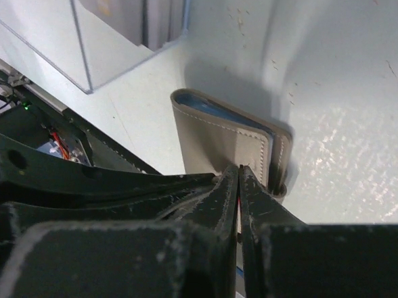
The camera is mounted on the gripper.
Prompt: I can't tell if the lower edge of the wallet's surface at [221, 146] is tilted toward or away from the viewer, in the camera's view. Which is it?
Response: Away from the viewer

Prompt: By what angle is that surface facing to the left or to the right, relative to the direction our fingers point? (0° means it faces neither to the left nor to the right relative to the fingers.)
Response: 30 degrees to the left

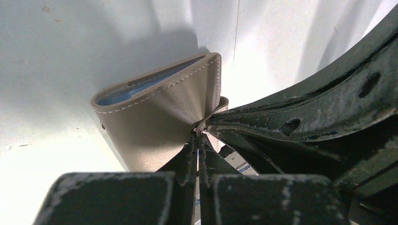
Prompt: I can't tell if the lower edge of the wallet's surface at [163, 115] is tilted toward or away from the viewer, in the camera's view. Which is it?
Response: Away from the viewer

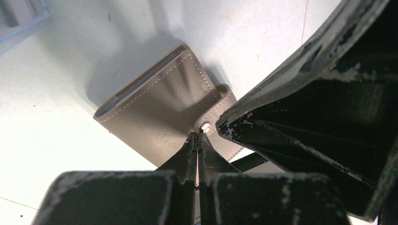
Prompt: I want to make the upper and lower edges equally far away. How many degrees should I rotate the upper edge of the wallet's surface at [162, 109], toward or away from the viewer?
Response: Turn it 24 degrees away from the viewer

